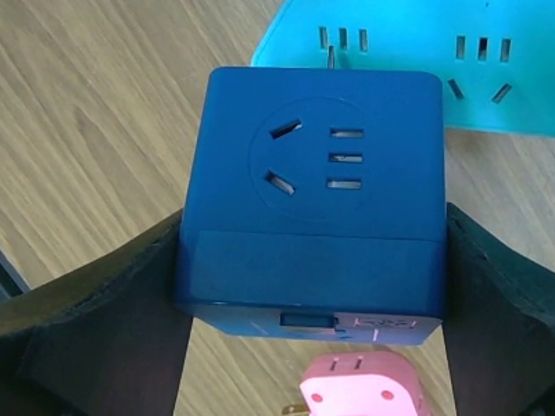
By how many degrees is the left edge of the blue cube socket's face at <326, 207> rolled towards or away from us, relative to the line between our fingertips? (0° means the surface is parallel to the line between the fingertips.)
0 degrees
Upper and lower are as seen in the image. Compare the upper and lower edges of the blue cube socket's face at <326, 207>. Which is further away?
upper
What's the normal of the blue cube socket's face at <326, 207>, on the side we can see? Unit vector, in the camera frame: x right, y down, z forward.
x=-0.12, y=-0.35, z=-0.93
